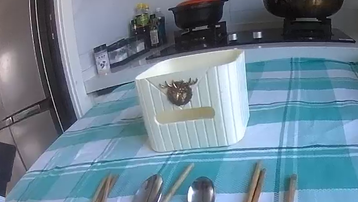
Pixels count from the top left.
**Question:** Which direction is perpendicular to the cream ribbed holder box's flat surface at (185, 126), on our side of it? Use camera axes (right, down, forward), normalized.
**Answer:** (-0.32, 0.37, -0.87)

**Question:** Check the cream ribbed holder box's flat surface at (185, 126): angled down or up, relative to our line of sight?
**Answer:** Down.

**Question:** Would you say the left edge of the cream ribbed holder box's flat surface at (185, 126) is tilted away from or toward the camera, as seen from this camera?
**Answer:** Away.

